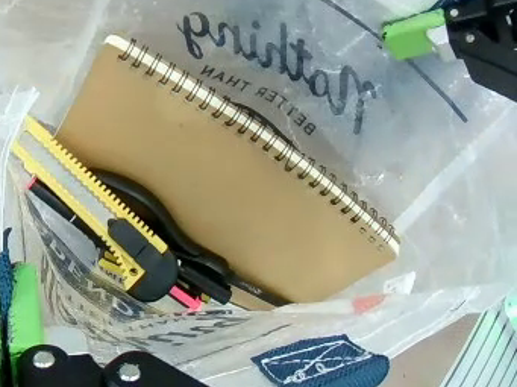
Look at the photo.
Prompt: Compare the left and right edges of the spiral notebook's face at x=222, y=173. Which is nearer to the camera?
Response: The right edge.

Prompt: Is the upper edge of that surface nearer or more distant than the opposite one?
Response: Nearer.

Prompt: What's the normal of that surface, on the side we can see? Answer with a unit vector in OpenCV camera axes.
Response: x=-0.14, y=0.70, z=-0.70

